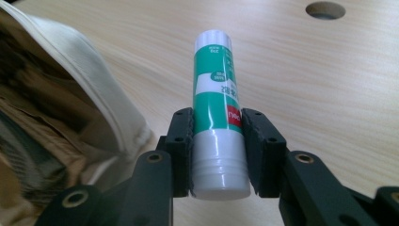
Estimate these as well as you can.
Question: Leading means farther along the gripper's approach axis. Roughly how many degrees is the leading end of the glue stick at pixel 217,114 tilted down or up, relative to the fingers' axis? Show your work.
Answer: Ends: upper 214,30; lower 219,199
Axis, lower to upper (right, down, forward): [0.02, -0.83, 0.55]
Fingers: [-0.01, -0.30, 0.96]
Result: 39 deg up

